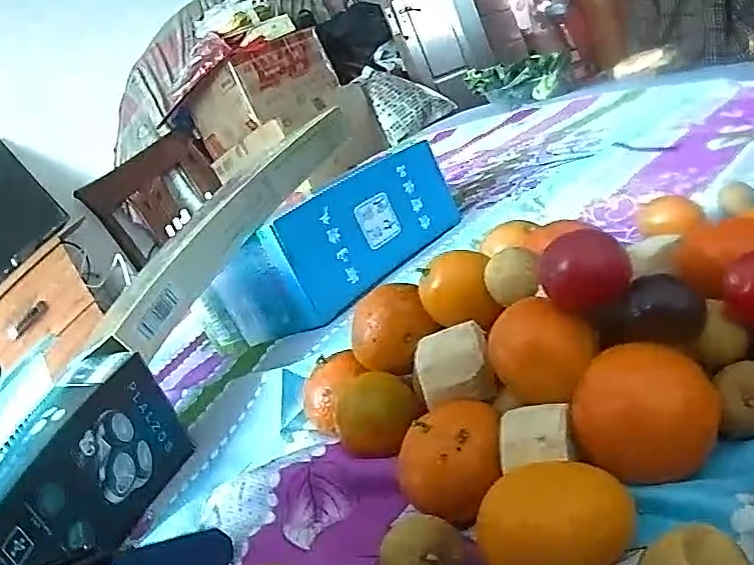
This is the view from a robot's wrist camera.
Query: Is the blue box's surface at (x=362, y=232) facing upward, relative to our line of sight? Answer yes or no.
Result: Yes.
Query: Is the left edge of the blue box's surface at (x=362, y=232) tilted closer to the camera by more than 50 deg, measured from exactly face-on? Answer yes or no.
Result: No.
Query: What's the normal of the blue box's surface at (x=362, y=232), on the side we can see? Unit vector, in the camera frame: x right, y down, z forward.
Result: (0.64, -0.20, -0.74)
